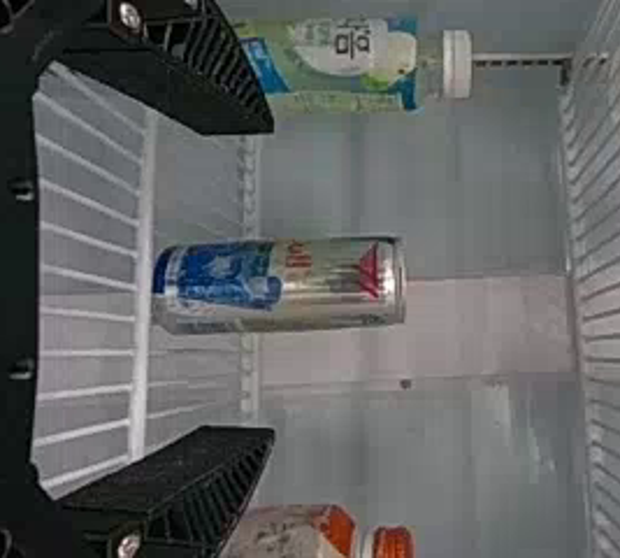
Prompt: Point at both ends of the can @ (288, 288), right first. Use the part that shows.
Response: (405, 281) and (153, 295)

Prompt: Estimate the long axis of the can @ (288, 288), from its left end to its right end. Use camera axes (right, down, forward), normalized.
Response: x=0.98, y=-0.05, z=-0.20

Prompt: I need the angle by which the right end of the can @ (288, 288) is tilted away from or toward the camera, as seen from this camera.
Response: toward by 14°

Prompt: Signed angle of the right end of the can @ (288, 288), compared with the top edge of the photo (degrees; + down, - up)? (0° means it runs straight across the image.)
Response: -3

